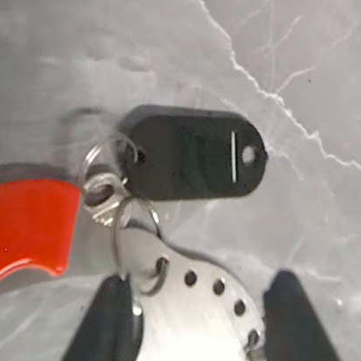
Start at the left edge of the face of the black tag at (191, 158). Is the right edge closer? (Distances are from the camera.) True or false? false
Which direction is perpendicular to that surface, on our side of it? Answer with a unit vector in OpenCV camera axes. (0.47, 0.02, -0.88)
